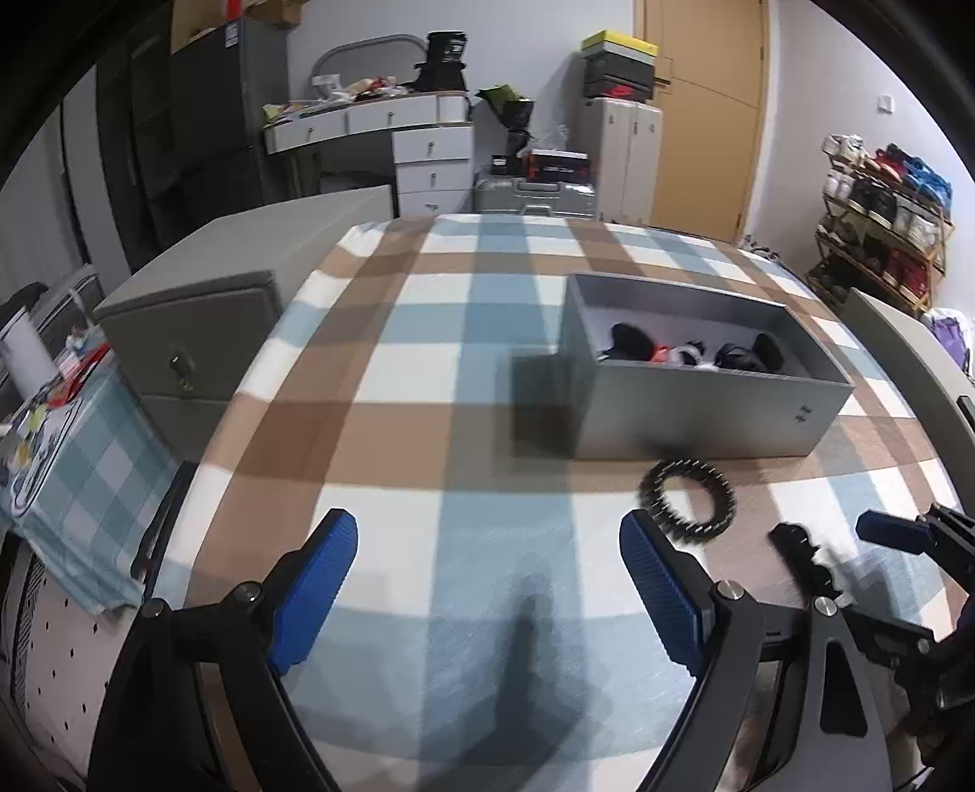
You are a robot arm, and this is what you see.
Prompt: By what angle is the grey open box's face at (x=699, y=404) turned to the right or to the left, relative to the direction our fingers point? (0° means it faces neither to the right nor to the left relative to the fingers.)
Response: 3° left.

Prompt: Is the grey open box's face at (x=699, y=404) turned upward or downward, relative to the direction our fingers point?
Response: Down.

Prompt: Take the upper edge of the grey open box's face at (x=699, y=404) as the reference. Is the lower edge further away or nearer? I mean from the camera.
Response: Further away.

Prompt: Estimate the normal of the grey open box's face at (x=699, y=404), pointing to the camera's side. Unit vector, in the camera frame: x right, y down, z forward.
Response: [-0.04, 0.66, -0.75]

